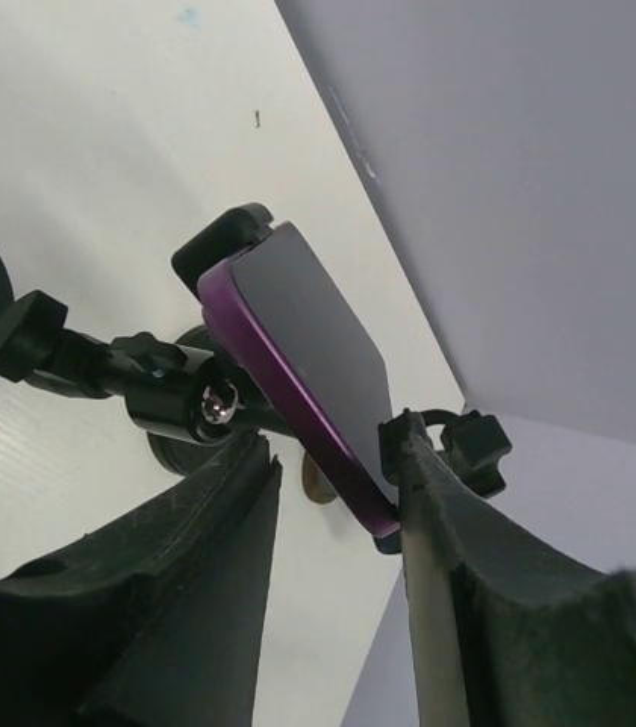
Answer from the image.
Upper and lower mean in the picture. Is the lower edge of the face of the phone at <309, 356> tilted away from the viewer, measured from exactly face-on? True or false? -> false
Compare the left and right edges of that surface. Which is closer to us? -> the left edge
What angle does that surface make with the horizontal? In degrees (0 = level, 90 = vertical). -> 43 degrees
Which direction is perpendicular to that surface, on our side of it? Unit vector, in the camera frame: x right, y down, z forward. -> (0.82, -0.50, -0.27)
